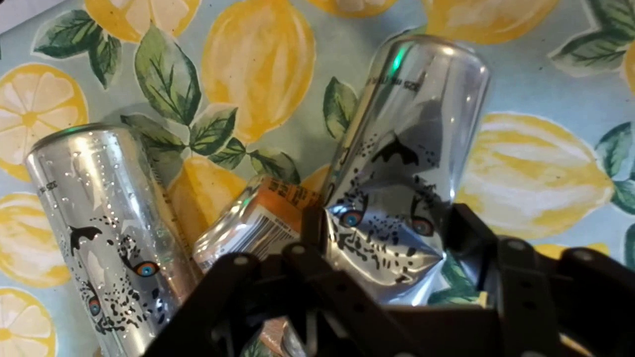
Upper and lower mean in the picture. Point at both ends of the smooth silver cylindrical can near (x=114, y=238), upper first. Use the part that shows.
(x=69, y=127) and (x=158, y=346)
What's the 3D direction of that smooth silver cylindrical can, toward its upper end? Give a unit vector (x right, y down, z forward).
x=-0.39, y=-0.92, z=0.03
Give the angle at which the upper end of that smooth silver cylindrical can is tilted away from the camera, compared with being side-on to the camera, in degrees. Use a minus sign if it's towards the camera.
5
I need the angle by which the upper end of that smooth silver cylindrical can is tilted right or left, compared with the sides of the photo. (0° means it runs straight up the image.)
Left by 22°
